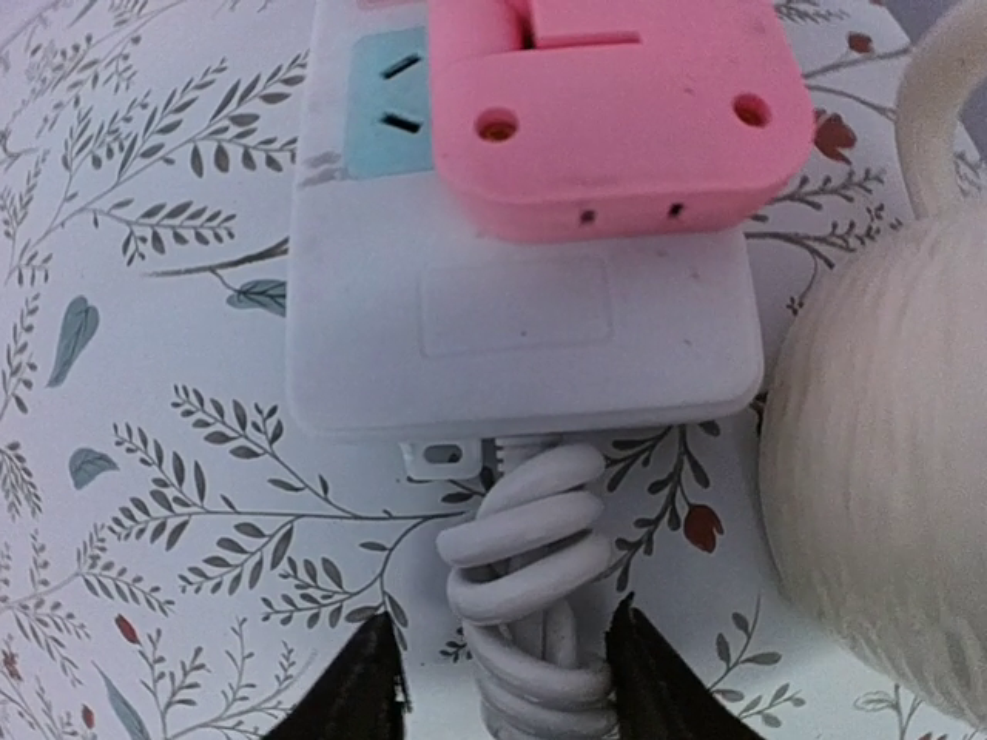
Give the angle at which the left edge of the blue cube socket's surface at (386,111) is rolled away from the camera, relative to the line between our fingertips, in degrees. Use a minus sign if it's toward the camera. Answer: 7
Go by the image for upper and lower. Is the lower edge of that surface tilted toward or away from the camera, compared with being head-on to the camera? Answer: Toward the camera.
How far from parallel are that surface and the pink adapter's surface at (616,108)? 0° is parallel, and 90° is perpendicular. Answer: 2 degrees.
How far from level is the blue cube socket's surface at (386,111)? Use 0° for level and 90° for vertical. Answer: 1 degree.
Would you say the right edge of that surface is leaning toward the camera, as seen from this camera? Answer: Yes.
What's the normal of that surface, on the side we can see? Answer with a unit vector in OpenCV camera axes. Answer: x=-0.13, y=-0.11, z=-0.98
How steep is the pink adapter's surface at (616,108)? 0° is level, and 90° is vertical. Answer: 3 degrees.
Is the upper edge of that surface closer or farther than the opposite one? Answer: Farther.
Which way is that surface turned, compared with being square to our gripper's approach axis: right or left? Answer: Left.
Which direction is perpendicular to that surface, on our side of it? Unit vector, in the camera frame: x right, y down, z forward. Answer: x=-0.14, y=-0.08, z=-0.99
